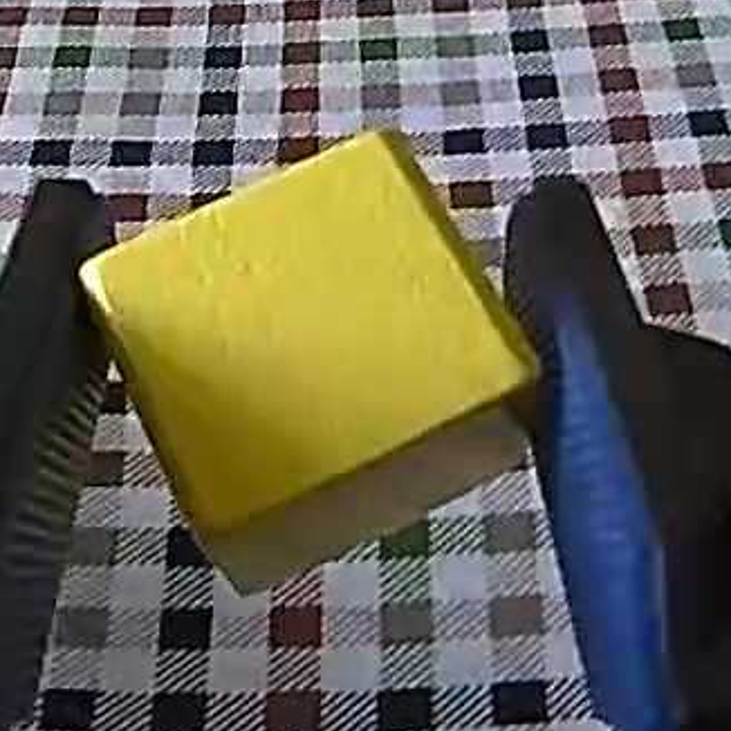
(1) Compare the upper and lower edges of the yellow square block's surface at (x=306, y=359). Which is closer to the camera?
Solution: Lower.
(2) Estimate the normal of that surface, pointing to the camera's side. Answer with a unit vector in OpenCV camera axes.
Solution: (-0.06, -0.24, -0.97)
